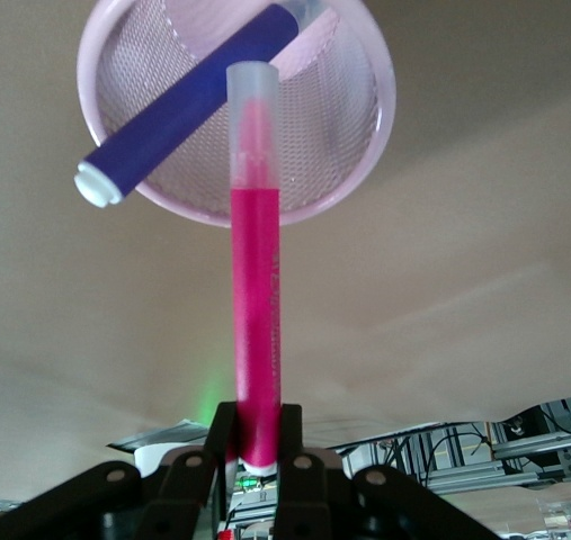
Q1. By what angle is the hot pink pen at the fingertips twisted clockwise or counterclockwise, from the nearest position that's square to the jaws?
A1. 0 deg

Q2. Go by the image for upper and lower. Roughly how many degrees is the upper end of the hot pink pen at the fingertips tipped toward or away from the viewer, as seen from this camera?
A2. 16 deg toward

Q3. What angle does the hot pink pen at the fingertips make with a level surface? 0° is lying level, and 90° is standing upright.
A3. 40 deg

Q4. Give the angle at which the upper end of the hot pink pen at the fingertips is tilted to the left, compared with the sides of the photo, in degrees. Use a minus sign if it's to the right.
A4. 1

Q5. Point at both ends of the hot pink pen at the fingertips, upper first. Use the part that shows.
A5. x=252, y=62 and x=262, y=475

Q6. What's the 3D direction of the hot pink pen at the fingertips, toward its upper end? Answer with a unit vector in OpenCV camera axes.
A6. (-0.01, -0.97, -0.22)

